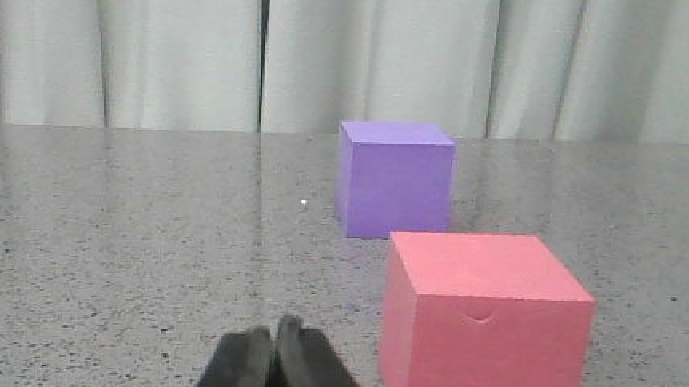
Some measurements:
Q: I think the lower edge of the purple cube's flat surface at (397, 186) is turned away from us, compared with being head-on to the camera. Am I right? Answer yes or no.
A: yes
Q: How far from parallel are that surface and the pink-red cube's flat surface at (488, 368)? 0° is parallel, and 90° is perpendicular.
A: 4°
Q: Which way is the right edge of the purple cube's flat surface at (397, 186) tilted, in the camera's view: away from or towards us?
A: away
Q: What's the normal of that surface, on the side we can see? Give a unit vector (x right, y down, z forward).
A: (0.12, 0.31, -0.94)
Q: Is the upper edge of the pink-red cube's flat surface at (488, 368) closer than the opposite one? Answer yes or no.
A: yes
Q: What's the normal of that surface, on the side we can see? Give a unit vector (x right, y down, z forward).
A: (0.04, 0.33, -0.94)
